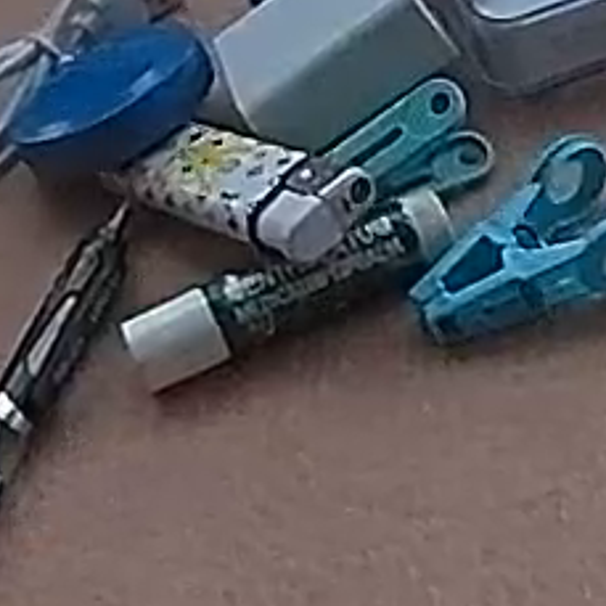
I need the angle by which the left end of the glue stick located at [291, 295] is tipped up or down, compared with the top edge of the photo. Down by 22 degrees
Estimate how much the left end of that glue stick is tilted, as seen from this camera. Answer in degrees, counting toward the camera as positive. 3
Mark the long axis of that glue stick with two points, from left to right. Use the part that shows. [129, 362] and [454, 228]
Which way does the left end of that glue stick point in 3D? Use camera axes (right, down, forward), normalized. [-0.92, 0.38, -0.05]
